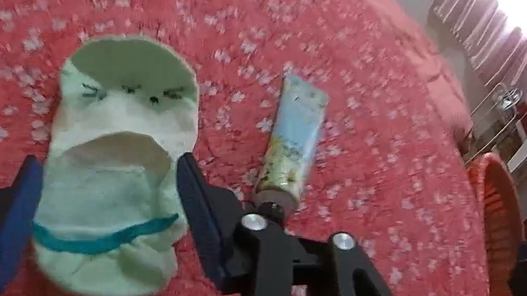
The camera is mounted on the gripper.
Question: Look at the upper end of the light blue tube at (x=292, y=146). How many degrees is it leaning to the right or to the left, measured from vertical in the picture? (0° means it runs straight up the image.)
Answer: right by 15°

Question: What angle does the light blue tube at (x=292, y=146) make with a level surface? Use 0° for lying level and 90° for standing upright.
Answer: 9°

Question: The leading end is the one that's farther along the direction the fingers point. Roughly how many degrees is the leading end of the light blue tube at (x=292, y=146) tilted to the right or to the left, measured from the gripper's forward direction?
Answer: right by 38°

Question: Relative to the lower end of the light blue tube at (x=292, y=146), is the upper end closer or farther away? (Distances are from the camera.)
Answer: farther away

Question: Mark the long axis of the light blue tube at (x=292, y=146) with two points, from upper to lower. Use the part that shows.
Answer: (x=308, y=75) and (x=270, y=215)

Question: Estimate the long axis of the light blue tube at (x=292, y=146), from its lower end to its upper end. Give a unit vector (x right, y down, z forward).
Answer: x=0.24, y=-0.61, z=0.76

